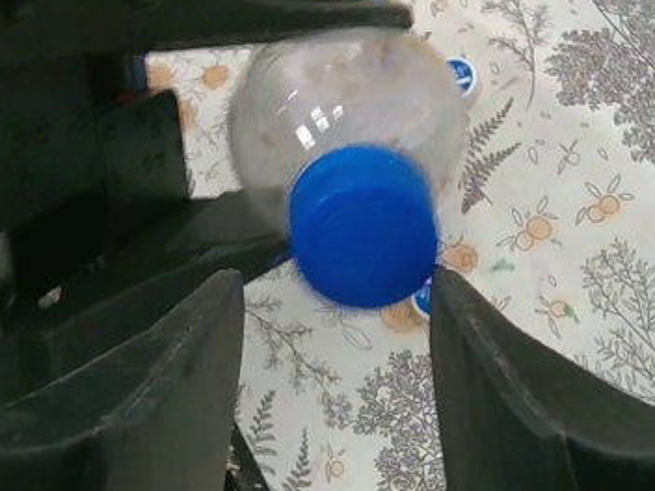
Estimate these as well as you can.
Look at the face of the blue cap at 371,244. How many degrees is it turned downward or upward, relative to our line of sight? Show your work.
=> Normal (right, down, forward): x=0.06, y=0.44, z=-0.90
Result: 26 degrees down
